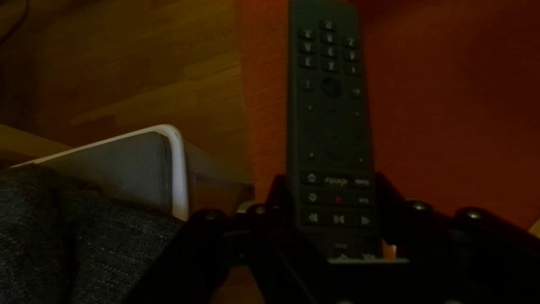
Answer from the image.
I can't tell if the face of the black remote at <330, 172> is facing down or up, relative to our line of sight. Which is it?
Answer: Up
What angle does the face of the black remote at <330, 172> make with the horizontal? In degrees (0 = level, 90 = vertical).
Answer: 29 degrees
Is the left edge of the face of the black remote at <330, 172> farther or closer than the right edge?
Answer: Closer
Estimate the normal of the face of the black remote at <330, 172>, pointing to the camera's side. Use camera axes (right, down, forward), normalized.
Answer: x=0.15, y=-0.38, z=-0.91
